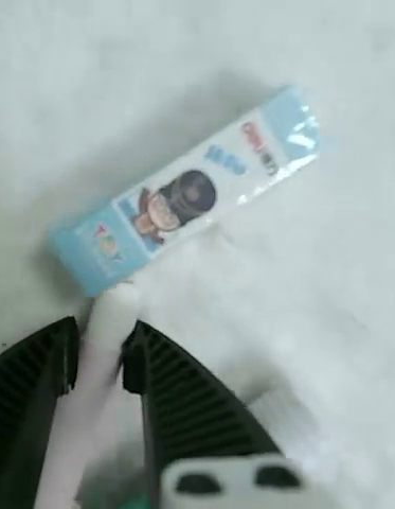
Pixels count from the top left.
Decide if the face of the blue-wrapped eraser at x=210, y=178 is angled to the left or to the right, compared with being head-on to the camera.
To the right.
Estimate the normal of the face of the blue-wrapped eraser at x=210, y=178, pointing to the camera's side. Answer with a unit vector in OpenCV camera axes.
x=0.12, y=0.26, z=-0.96
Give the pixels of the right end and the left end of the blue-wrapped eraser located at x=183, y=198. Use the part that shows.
x=315, y=118 and x=67, y=270
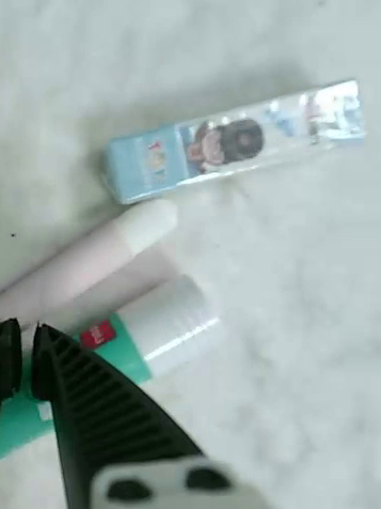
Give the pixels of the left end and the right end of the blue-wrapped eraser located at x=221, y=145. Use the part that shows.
x=104, y=177 and x=361, y=107
